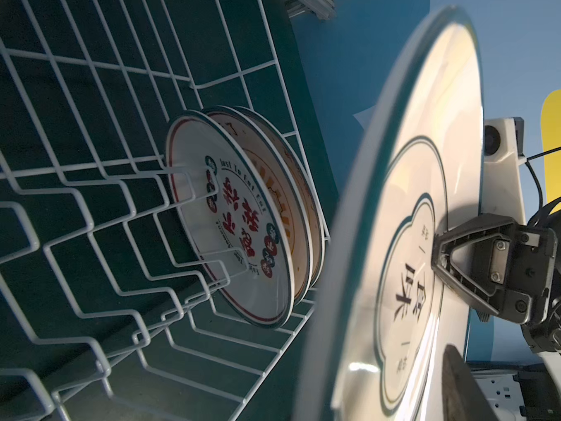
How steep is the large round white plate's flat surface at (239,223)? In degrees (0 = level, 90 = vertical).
69 degrees.
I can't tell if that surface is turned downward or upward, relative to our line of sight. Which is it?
Downward.
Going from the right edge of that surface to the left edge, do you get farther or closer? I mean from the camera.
Farther.
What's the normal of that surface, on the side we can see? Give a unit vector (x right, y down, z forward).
x=-0.78, y=0.35, z=-0.51
